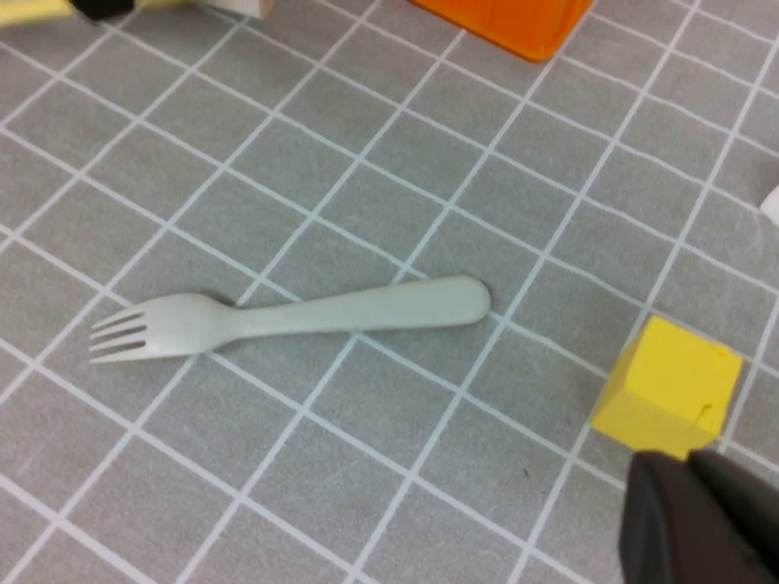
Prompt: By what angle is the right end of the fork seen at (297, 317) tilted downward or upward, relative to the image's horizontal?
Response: Up by 5°

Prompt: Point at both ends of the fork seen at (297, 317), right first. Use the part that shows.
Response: (490, 299) and (88, 337)

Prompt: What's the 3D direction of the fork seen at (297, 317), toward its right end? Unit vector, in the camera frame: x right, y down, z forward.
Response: x=0.98, y=-0.09, z=0.20

